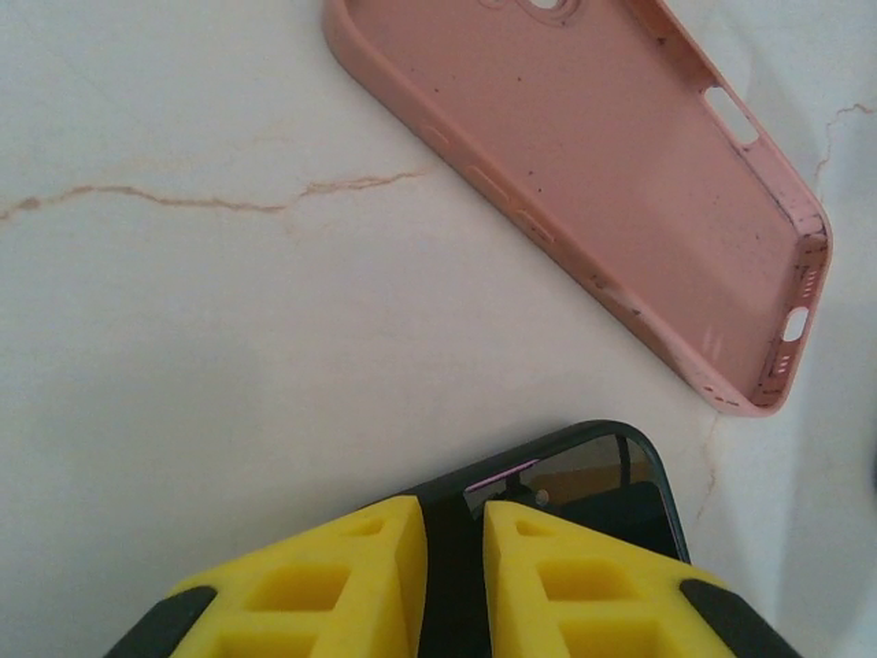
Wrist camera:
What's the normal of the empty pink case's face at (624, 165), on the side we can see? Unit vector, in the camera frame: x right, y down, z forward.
(0.43, -0.11, -0.90)
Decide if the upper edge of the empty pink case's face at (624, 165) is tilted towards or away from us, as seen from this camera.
away
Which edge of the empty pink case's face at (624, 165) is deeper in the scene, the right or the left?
right
